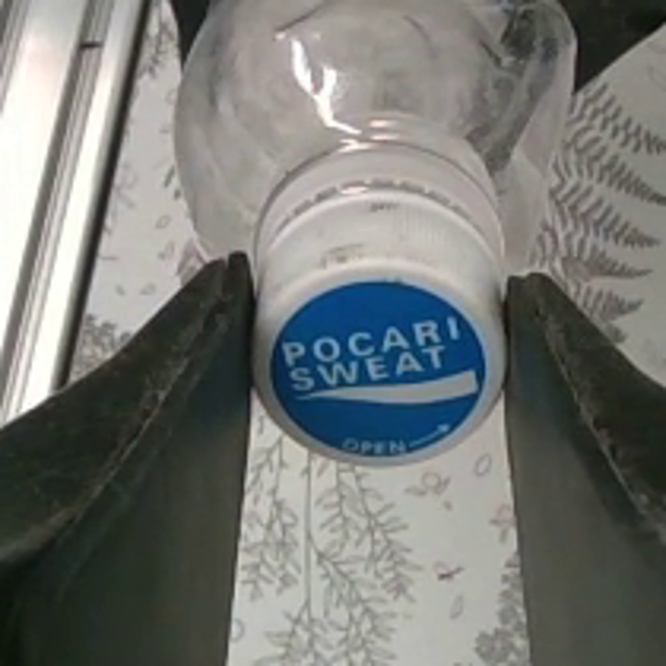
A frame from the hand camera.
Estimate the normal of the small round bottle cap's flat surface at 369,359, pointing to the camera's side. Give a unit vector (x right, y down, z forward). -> (0.00, 0.55, -0.84)
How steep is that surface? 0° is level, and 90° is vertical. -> 44°
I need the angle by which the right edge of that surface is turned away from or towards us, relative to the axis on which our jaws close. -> Away by 3°
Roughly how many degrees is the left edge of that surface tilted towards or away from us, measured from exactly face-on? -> Towards by 2°
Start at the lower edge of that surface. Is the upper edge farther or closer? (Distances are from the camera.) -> Closer
